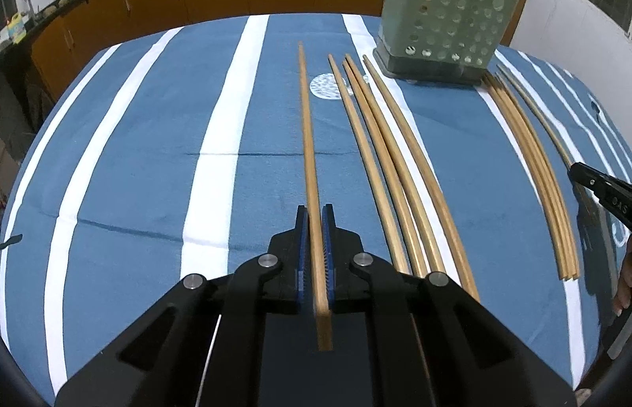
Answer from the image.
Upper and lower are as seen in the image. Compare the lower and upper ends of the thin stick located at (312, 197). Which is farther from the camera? the upper end
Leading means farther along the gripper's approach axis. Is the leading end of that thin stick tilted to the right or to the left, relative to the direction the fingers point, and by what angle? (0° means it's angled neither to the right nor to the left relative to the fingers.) to the left by 5°
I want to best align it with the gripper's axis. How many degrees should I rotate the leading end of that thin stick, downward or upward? turn it downward by 35°
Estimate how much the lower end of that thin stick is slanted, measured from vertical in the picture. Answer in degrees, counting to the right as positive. 5
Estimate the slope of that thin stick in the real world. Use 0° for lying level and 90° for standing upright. 2°
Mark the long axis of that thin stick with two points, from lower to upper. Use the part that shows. (326, 350) and (300, 41)
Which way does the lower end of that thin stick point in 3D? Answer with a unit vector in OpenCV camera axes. x=0.08, y=0.89, z=-0.45
